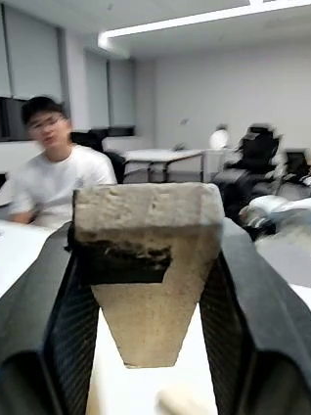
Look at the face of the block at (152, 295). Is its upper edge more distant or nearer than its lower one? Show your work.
Normal (right, down, forward): (0.07, 0.74, -0.67)
Result: nearer
